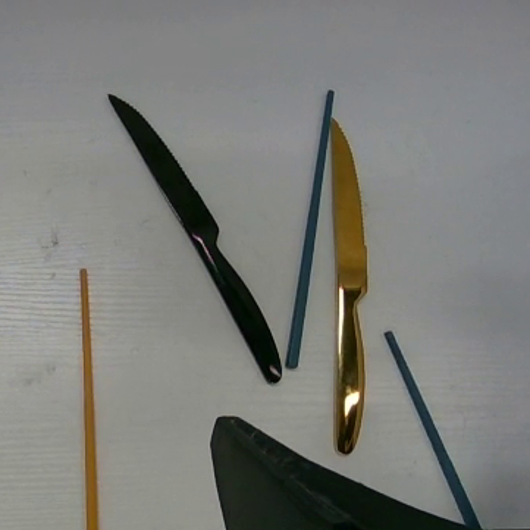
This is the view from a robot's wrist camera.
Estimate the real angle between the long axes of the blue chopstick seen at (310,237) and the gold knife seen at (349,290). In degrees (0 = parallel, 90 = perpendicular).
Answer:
9 degrees
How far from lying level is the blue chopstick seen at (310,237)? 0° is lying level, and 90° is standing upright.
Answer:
0 degrees
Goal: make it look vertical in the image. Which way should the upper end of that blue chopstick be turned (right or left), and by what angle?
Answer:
turn it left by 8 degrees
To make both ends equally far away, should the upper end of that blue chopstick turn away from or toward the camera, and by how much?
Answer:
turn it toward the camera by 23 degrees
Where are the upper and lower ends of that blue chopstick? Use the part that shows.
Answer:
(330,91) and (291,369)
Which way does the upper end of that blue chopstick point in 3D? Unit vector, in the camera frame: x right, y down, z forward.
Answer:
x=0.12, y=-0.94, z=0.33
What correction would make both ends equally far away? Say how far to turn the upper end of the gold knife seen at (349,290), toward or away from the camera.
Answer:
turn it toward the camera by 14 degrees
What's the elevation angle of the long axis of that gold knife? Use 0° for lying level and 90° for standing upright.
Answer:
0 degrees
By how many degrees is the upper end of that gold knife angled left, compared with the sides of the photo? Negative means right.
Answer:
1
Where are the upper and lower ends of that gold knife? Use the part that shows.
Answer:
(345,119) and (351,454)
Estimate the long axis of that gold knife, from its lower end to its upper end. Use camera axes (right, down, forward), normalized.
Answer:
x=-0.02, y=-0.96, z=0.28
